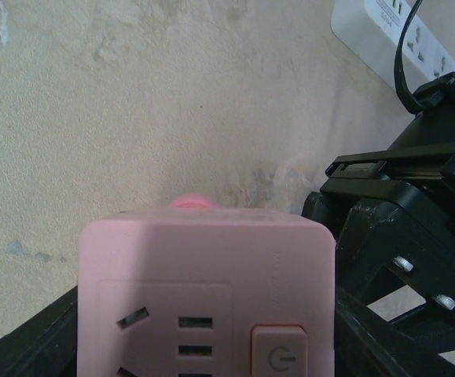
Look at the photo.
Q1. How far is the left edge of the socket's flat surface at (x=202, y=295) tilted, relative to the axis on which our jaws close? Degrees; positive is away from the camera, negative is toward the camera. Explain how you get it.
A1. Normal (right, down, forward): [0.10, -0.04, -0.99]
Line between the fingertips: [1.00, 0.00, 0.06]
Result: -2

